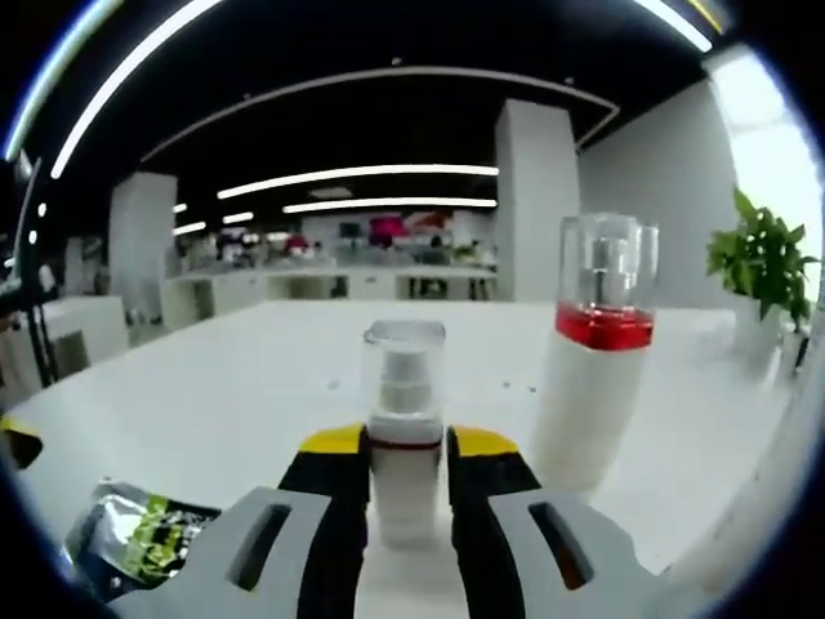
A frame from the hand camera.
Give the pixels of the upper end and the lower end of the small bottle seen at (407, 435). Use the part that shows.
(410, 321) and (405, 546)
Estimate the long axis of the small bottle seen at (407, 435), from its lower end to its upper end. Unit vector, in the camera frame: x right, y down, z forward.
[0.02, -0.99, -0.10]
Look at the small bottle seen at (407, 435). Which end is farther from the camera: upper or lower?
lower
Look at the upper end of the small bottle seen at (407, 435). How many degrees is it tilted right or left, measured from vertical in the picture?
right by 1 deg
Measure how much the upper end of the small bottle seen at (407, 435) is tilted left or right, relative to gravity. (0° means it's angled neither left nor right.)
right by 1 deg
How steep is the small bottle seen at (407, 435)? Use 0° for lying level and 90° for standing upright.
84 deg
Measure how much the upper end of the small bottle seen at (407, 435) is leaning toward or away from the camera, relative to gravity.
away by 6 deg
